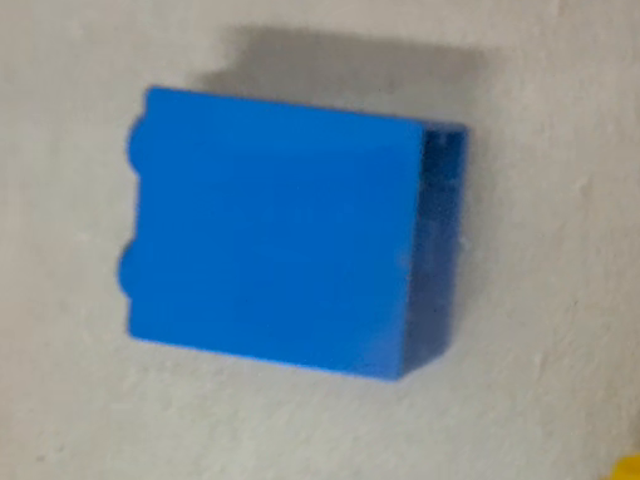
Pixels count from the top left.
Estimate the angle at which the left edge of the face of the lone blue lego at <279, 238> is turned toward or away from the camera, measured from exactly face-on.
32° away

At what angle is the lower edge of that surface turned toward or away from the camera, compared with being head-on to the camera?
6° away

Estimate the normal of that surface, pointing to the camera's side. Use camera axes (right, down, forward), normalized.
[-0.50, 0.09, -0.86]

